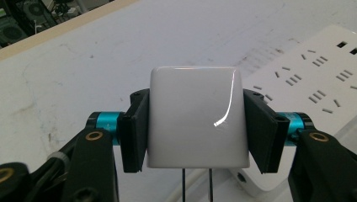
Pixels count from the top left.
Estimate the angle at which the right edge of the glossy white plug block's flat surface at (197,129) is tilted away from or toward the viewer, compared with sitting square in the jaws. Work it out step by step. Normal (right, down, forward): [-0.02, -0.09, -1.00]
Line between the fingertips: [1.00, 0.00, 0.00]
Result: Toward by 1 degree.
